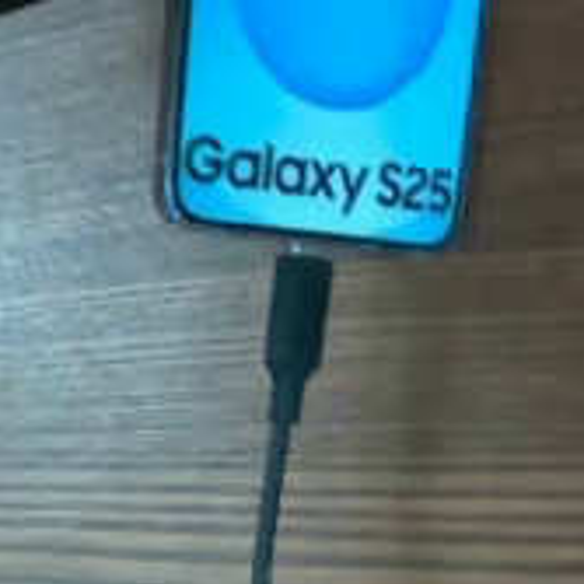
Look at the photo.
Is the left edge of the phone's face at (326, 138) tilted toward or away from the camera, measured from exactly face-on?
toward
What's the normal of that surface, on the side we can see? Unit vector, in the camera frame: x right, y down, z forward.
x=0.37, y=-0.02, z=-0.93
